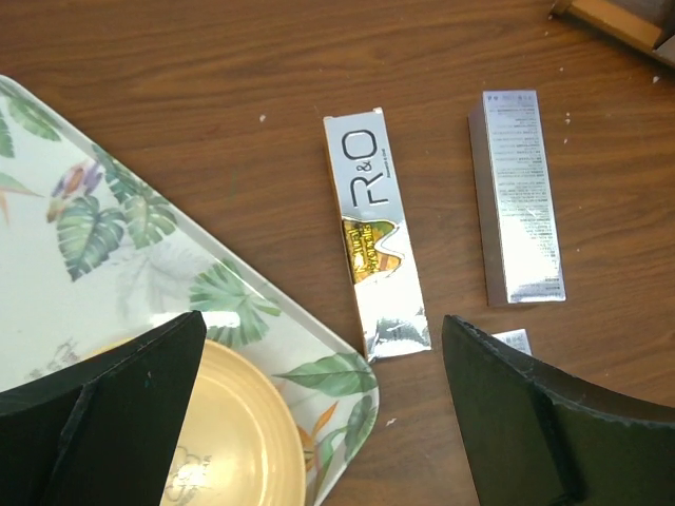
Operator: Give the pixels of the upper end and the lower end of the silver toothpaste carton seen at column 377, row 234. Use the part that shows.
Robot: column 347, row 112 and column 406, row 354
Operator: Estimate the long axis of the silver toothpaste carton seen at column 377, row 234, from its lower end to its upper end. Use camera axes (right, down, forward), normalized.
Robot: (-0.21, -0.96, 0.20)
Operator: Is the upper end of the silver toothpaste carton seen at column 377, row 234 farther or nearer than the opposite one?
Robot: Farther.
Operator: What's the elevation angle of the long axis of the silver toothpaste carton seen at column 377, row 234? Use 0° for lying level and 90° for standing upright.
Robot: 1°.
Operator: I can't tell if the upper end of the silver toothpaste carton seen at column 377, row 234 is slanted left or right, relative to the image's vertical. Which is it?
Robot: Left.
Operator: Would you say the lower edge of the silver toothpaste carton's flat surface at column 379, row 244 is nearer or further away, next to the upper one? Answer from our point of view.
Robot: Nearer.
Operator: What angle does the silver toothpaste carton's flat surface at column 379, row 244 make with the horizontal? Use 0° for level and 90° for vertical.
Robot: 3°.
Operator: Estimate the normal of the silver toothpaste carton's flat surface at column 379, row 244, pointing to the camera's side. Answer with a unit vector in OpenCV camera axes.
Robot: (-0.04, -0.20, -0.98)
